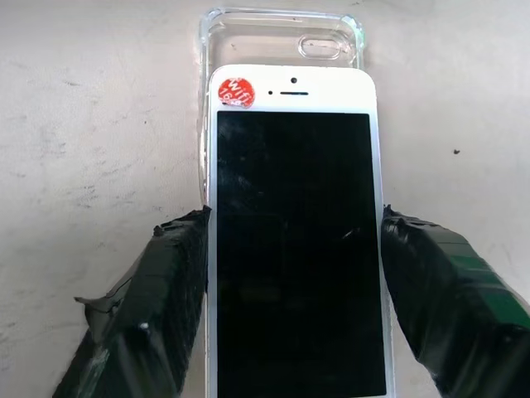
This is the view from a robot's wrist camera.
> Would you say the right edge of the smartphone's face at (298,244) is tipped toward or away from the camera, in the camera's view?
away from the camera
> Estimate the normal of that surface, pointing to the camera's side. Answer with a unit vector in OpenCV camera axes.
x=0.10, y=-0.18, z=-0.98
